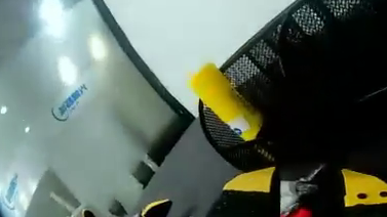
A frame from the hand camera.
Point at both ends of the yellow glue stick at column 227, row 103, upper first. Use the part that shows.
column 197, row 71 and column 258, row 133
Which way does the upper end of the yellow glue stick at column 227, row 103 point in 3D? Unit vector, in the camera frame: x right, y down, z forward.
x=-0.71, y=-0.70, z=-0.07
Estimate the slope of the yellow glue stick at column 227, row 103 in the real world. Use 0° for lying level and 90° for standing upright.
89°
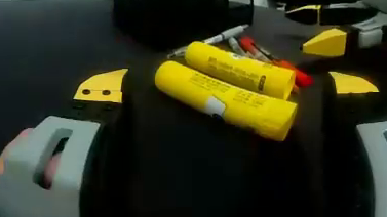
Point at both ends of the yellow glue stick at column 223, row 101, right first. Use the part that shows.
column 292, row 123 and column 156, row 71
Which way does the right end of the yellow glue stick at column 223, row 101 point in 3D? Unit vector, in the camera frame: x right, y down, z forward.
x=0.77, y=0.39, z=-0.51
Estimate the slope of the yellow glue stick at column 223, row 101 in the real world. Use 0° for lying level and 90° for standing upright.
2°
